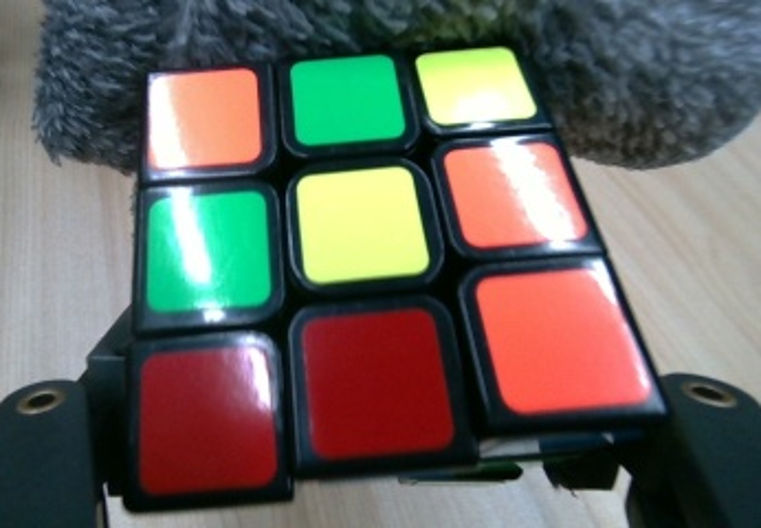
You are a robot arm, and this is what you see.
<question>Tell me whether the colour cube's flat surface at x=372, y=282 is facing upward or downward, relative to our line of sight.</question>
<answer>Upward.</answer>
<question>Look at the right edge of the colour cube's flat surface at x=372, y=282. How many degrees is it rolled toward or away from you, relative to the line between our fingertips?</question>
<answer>Toward me by 4 deg.</answer>
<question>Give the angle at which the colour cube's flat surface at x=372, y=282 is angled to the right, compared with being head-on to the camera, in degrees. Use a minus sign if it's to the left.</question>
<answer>4</answer>
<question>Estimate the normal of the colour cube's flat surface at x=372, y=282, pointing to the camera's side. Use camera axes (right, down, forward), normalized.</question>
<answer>[0.08, -0.37, -0.93]</answer>
